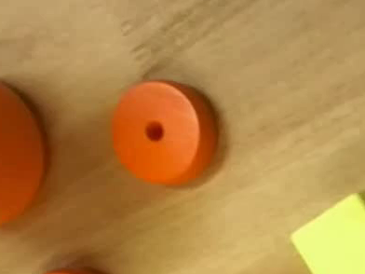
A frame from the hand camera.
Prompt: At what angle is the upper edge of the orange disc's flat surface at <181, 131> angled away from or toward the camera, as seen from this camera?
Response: away from the camera by 3 degrees

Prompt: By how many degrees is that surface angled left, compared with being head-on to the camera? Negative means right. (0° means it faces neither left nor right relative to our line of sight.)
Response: 34

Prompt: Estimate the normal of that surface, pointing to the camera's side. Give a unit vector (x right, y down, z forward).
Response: x=-0.55, y=-0.04, z=-0.83

